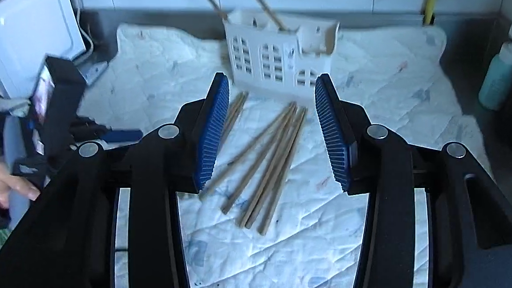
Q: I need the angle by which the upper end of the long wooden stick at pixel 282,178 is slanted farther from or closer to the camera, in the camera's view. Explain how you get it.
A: Ends: upper 302,120; lower 260,234
Axis, lower to upper (right, down, forward): x=0.34, y=-0.75, z=0.57
Result: farther by 32°
